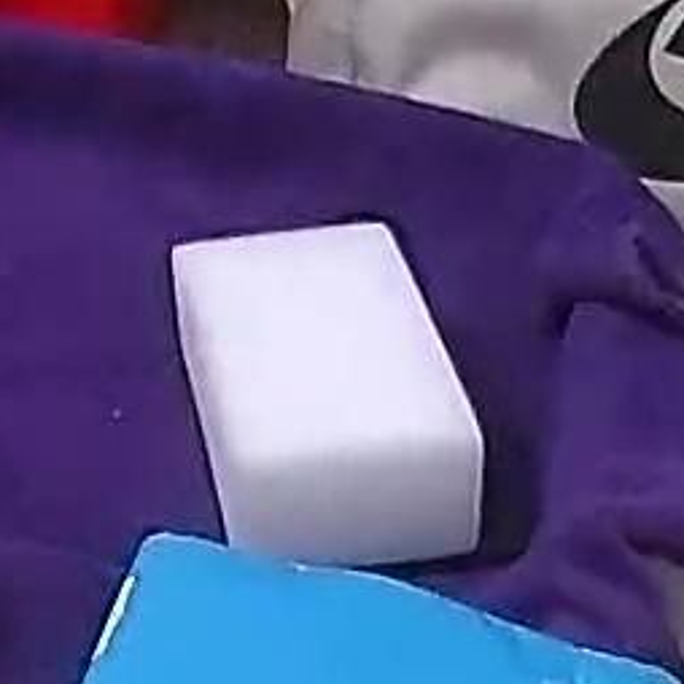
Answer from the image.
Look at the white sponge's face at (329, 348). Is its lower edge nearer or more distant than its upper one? Nearer
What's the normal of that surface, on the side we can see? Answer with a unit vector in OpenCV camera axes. (-0.04, -0.80, -0.59)
